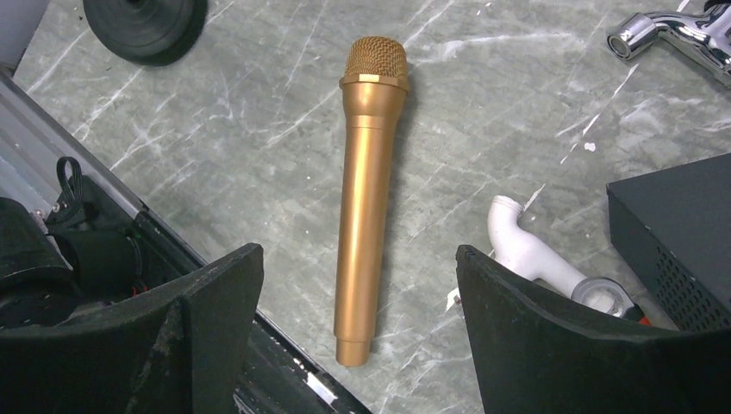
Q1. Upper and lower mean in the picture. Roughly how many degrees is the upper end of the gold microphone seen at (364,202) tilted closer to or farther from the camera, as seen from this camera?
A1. closer to the camera by 6 degrees

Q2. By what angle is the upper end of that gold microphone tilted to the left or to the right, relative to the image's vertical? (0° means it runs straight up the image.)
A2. to the right by 4 degrees

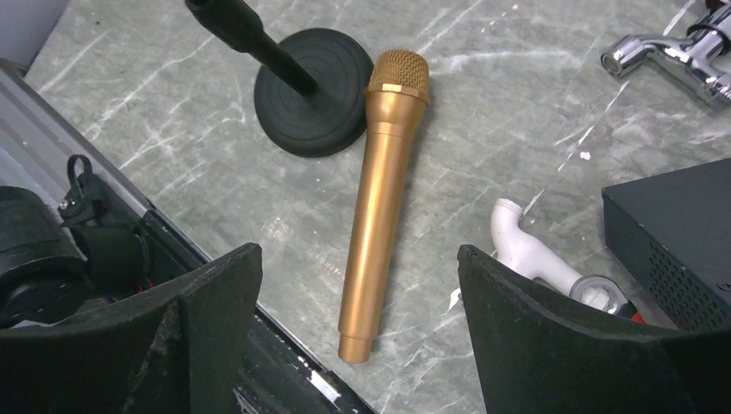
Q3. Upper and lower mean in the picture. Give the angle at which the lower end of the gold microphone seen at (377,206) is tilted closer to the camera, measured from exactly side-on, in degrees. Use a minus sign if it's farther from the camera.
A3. -3

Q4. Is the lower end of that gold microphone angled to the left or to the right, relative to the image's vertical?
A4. to the left

